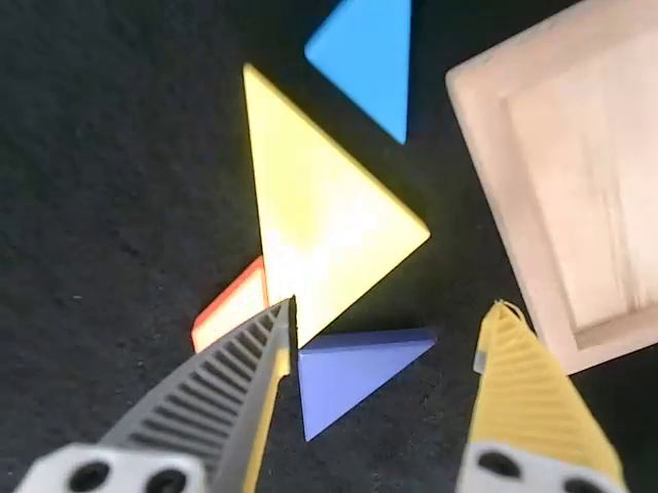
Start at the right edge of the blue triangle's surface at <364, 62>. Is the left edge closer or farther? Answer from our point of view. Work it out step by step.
Normal (right, down, forward): (0.11, 0.50, -0.86)
Result: Closer.
